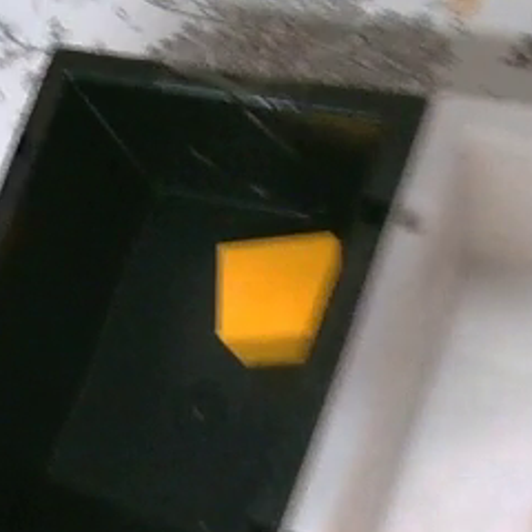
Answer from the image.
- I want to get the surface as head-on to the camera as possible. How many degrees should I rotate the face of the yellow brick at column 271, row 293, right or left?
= Turn it 14° right
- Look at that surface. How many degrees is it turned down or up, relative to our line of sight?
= 19° up
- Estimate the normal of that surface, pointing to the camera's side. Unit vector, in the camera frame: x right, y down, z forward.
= x=-0.23, y=-0.34, z=-0.91
